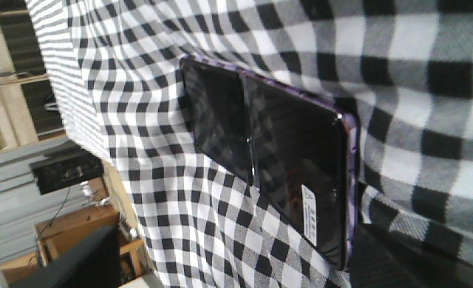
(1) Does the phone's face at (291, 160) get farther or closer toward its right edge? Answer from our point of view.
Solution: closer
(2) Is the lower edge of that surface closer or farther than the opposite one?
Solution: farther
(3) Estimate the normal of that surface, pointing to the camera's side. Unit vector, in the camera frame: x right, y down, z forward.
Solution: x=-0.88, y=0.26, z=-0.39
